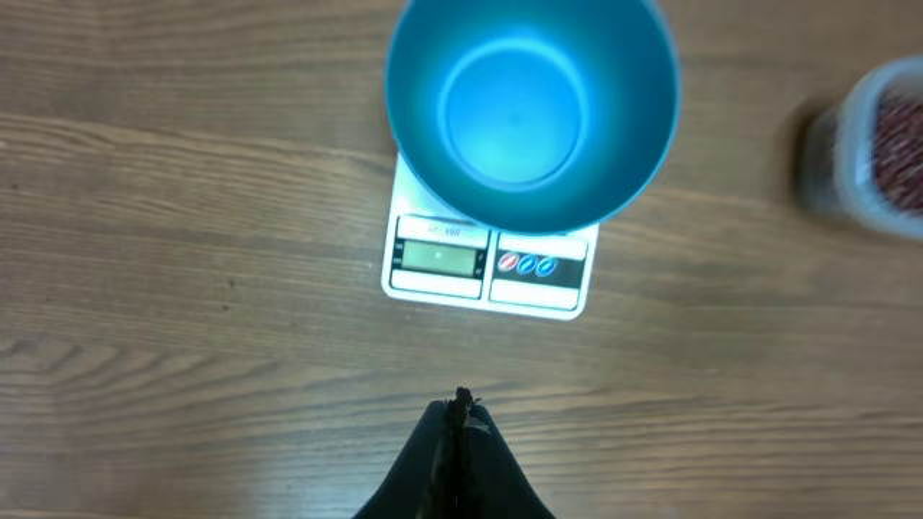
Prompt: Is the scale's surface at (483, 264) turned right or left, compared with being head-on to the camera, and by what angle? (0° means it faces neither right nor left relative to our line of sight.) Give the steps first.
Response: Normal (right, down, forward): (0.06, 0.11, -0.99)
Result: 6 degrees right

